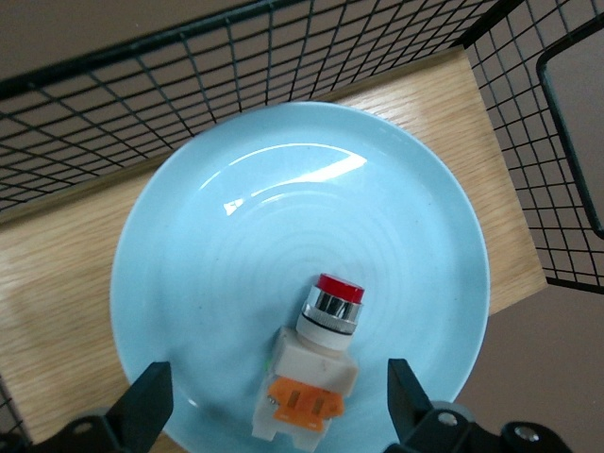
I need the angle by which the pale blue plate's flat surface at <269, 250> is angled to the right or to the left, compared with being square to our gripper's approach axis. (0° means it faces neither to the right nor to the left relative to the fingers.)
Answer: to the right by 8°
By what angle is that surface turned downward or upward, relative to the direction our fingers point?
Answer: upward by 4°
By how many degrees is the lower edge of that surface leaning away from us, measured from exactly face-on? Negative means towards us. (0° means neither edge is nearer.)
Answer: 4
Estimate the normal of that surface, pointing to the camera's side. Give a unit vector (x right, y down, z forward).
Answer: x=0.13, y=0.01, z=-0.99
